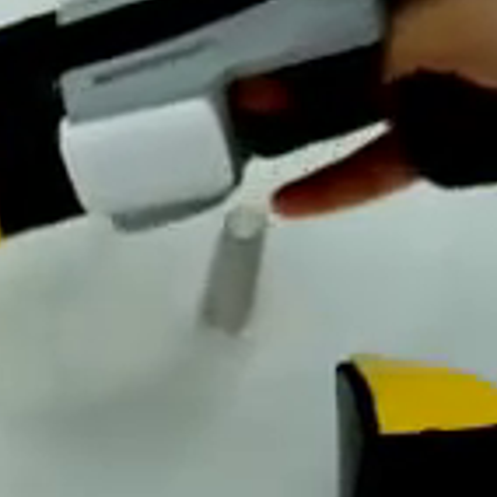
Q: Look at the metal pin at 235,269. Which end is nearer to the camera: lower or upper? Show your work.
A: Ends: upper 248,206; lower 221,331
Axis, lower to upper (right, down, forward): (0.13, -0.72, 0.68)
Result: lower
